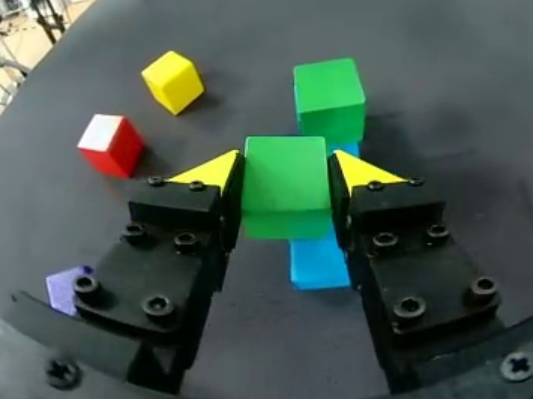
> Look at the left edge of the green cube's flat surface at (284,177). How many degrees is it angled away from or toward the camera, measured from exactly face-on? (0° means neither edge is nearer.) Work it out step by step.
Normal (right, down, forward): [-0.14, -0.43, -0.89]
Result: 7 deg away.
